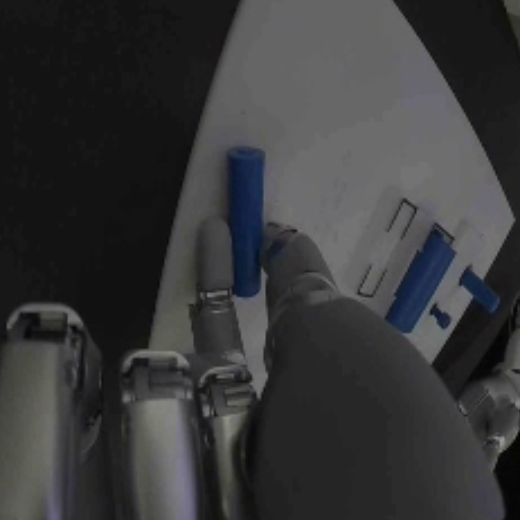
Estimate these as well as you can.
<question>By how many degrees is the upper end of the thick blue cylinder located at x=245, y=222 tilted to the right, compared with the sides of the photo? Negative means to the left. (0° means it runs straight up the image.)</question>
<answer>0</answer>
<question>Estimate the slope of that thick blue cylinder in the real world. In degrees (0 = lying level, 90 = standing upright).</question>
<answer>2 degrees</answer>
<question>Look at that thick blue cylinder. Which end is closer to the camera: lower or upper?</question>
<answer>upper</answer>
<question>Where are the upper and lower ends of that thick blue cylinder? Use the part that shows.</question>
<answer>x=246, y=147 and x=246, y=296</answer>
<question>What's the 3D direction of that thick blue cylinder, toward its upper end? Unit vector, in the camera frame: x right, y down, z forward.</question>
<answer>[0.02, -0.82, -0.58]</answer>
